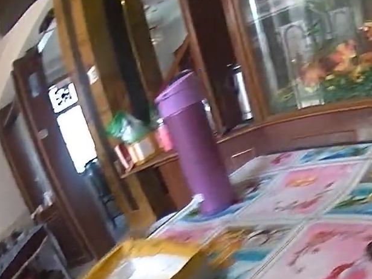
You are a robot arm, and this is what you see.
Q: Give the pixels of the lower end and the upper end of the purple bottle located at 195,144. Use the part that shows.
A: 222,209 and 171,78
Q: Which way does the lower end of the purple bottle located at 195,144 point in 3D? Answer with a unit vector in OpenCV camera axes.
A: x=0.41, y=0.91, z=0.05
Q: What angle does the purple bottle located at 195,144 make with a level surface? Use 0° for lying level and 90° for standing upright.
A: 88°.
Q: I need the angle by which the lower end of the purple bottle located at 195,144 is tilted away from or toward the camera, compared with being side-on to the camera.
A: Away from the camera by 5°.
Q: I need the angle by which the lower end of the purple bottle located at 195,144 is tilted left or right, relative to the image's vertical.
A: Right by 21°.
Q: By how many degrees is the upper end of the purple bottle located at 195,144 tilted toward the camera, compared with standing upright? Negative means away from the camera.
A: -2
